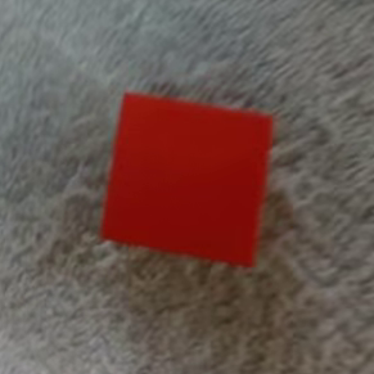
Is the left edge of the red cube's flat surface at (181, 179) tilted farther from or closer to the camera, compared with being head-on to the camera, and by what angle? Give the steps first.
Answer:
Normal (right, down, forward): x=-0.01, y=-0.05, z=-1.00
Result: 1° farther.
